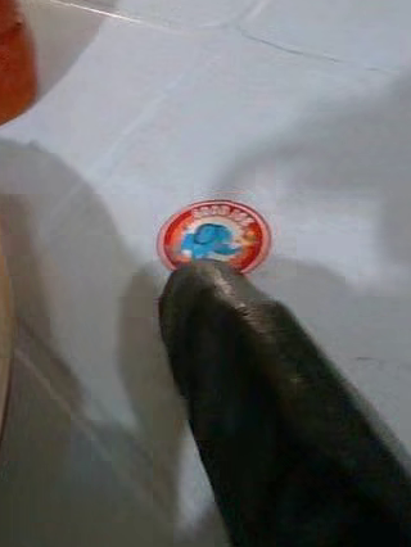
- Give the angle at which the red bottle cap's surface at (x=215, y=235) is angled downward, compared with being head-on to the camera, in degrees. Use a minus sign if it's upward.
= -43
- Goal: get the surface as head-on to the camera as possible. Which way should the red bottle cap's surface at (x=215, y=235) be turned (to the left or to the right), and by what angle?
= Turn it 6 degrees to the right.
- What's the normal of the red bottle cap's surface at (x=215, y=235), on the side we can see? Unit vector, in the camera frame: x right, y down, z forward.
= (-0.08, -0.62, -0.78)
